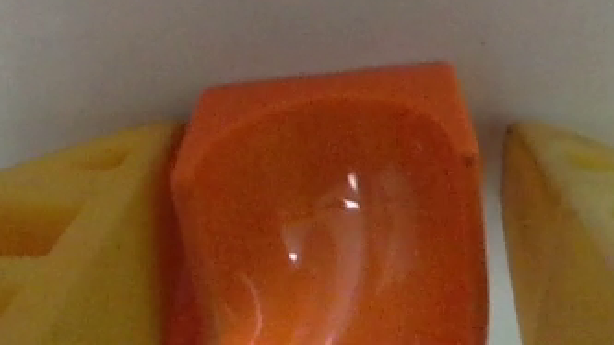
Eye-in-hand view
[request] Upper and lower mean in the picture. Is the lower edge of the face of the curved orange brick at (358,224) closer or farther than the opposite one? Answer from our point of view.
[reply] farther
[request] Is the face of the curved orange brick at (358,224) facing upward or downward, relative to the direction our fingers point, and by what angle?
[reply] 25 degrees up
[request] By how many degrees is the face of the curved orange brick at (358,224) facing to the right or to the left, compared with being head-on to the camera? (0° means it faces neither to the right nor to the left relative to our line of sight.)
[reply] 2 degrees left
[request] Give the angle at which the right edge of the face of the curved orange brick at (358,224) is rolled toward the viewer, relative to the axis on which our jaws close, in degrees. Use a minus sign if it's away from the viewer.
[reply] 3
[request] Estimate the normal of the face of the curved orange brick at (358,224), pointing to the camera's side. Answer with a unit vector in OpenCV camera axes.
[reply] (-0.10, 0.38, -0.92)
